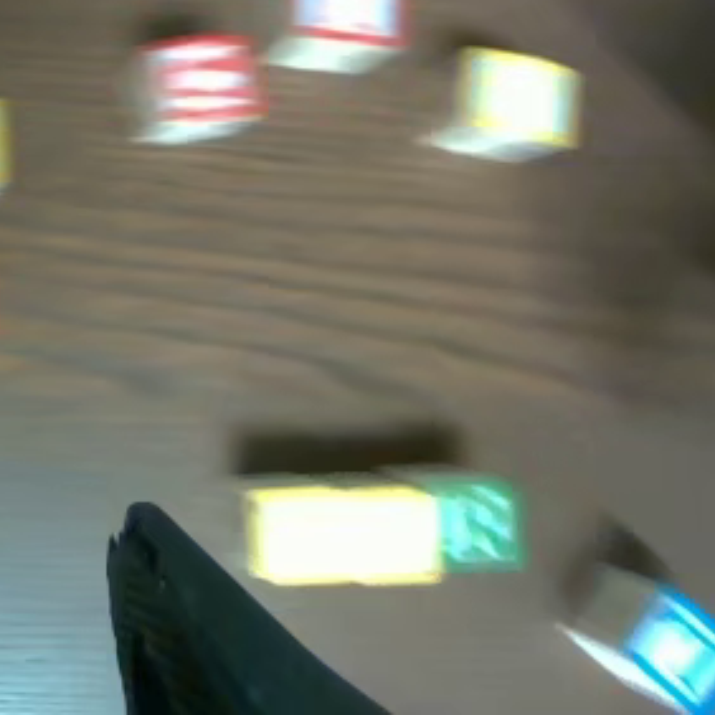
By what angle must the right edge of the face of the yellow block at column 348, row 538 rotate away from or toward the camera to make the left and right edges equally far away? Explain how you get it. Normal (right, down, forward): (0.47, 0.03, -0.88)
Result: Turn it 27 degrees toward the camera.
